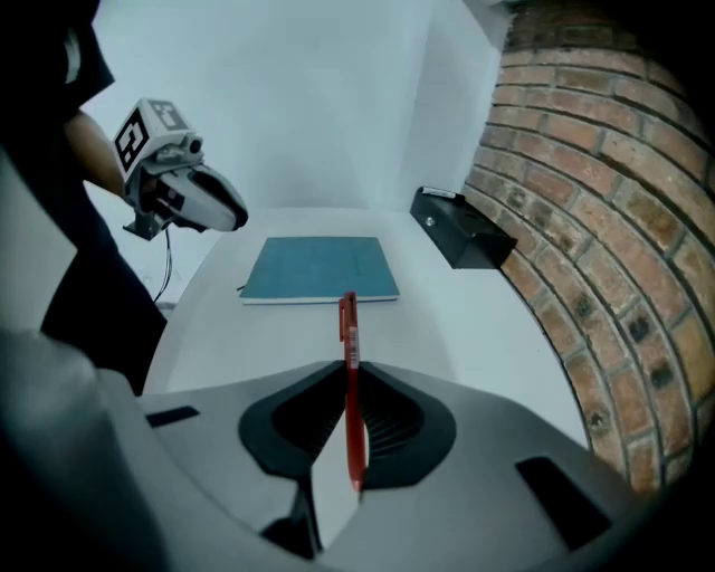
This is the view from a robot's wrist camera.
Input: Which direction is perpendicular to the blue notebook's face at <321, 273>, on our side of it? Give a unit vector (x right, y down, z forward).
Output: [0.10, -0.68, -0.73]
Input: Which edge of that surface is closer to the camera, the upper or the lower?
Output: the lower edge
